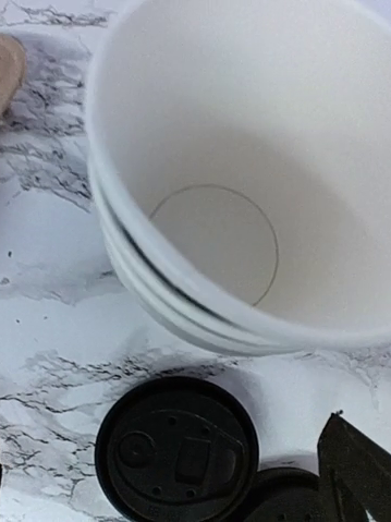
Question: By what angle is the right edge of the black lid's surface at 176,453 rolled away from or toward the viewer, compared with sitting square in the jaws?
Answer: 4 deg toward the viewer

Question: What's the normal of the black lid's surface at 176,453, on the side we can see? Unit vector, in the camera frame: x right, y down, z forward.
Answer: x=0.02, y=-0.37, z=-0.93

